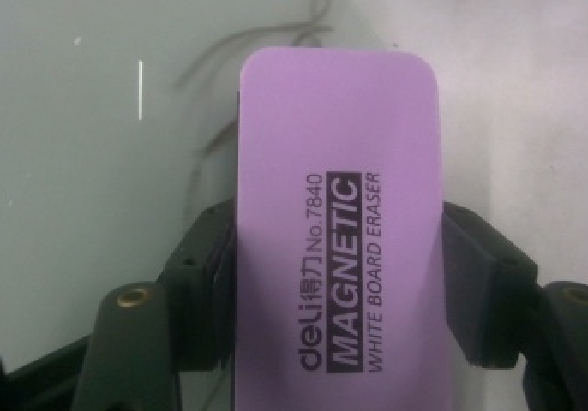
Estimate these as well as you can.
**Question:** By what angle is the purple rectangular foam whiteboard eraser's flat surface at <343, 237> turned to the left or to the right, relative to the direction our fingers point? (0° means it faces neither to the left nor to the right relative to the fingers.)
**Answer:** Right by 5 degrees

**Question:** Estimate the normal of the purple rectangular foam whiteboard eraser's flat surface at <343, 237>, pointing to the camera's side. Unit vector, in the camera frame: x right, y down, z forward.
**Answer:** x=0.07, y=-0.15, z=-0.99

